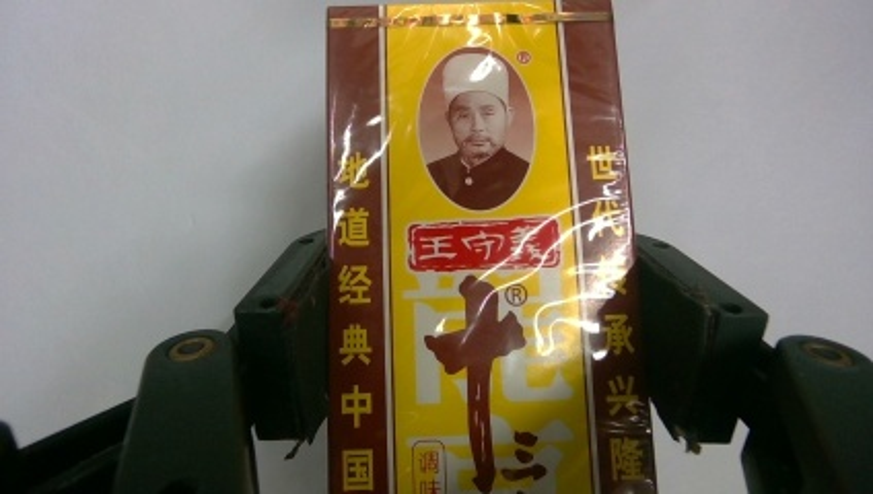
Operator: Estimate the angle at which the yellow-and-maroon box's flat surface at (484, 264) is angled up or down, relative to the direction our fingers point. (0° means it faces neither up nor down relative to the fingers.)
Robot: Up by 25 degrees.
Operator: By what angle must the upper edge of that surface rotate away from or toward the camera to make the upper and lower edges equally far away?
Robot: Turn it toward the camera by 6 degrees.
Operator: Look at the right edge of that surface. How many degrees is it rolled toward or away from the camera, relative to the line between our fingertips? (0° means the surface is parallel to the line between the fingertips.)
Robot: Away by 1 degree.
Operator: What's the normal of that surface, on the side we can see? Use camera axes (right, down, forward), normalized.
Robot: [0.02, -0.14, -0.99]
